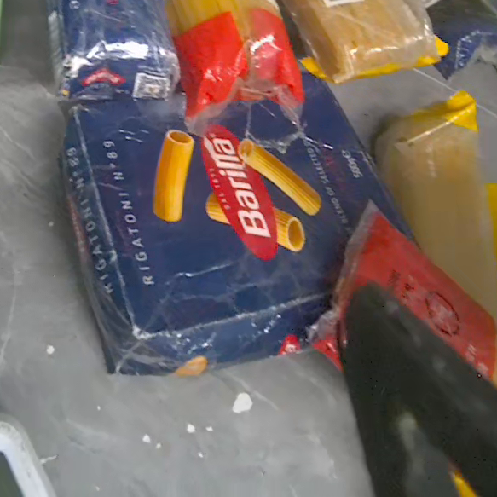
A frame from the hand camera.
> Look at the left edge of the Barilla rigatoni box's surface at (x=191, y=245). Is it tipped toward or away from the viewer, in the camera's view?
Toward.
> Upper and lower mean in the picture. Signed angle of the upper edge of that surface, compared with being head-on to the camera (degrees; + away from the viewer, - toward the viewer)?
23
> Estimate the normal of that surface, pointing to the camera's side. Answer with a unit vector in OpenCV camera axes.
(0.36, -0.38, -0.85)
